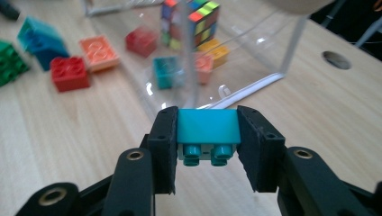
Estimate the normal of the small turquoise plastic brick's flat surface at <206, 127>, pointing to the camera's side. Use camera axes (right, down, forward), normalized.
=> x=0.03, y=-0.47, z=-0.88
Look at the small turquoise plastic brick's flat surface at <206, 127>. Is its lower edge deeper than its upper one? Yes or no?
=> no
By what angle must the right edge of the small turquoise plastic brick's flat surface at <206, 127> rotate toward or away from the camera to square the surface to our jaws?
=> turn it 1° toward the camera
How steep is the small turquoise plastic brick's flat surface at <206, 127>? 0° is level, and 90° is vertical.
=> 12°
